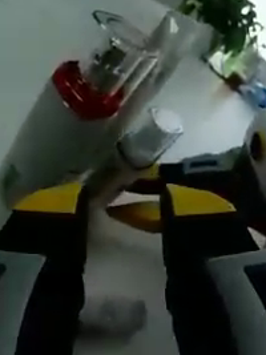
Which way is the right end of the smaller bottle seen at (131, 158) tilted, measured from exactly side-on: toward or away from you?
toward me
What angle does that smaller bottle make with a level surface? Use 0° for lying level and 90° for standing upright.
89°
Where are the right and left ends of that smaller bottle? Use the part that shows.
(174, 113) and (86, 201)
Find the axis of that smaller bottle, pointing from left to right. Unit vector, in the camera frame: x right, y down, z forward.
[0.58, -0.55, -0.60]
